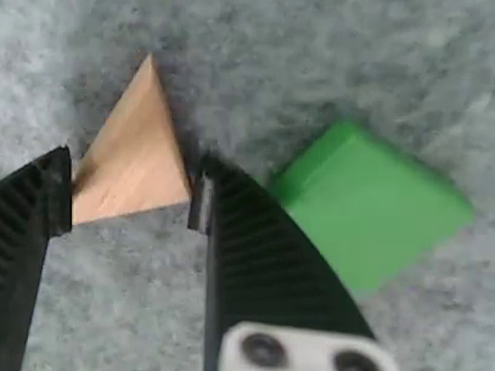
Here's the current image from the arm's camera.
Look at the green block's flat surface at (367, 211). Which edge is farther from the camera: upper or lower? lower
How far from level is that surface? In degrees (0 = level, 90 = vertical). 1 degree
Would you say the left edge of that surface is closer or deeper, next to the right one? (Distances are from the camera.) closer
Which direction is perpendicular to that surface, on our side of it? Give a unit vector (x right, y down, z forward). [0.13, 0.67, -0.73]
